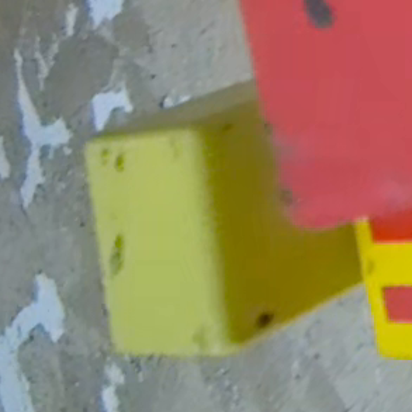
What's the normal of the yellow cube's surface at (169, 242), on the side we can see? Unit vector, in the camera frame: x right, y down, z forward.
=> x=-0.88, y=0.31, z=-0.37
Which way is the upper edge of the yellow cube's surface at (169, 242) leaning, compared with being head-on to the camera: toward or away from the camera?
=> Toward
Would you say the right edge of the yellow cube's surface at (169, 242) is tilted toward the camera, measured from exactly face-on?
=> Yes
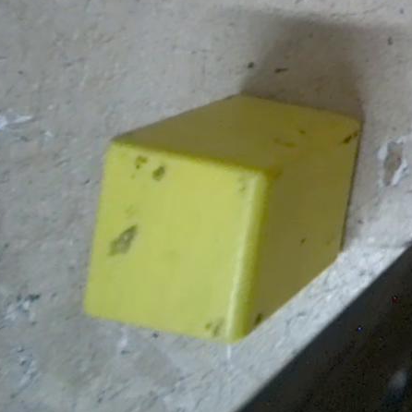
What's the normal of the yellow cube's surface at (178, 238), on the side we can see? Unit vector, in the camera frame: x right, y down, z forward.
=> x=-0.62, y=0.33, z=-0.71
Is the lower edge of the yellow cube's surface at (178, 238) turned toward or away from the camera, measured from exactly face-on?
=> Away
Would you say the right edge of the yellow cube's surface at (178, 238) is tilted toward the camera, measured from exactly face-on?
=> Yes
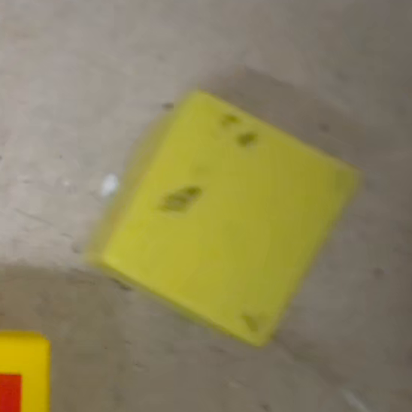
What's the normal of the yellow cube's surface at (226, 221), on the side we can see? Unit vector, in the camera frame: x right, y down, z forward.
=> x=0.31, y=-0.07, z=-0.95
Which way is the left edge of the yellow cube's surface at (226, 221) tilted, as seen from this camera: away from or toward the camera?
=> Toward
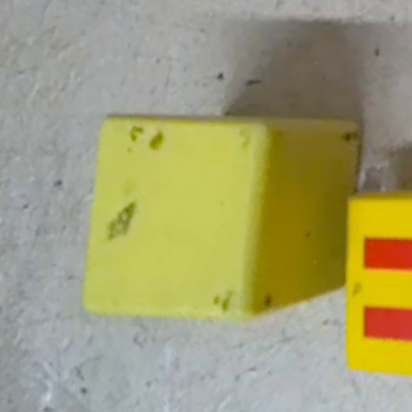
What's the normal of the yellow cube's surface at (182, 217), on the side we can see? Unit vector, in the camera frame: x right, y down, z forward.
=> x=-0.58, y=0.06, z=-0.81
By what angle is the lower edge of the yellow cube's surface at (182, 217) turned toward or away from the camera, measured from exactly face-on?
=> 5° away
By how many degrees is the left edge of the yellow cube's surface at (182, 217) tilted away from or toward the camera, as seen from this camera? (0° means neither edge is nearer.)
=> 37° away
